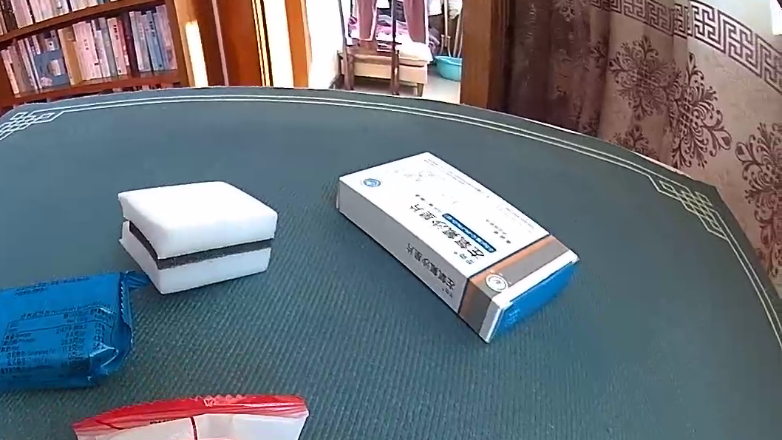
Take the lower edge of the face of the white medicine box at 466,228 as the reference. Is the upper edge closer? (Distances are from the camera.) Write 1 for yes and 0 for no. 0
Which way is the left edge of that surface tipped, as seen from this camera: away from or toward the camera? Toward the camera.
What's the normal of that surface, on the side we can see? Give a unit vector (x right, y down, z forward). (0.10, -0.83, -0.55)
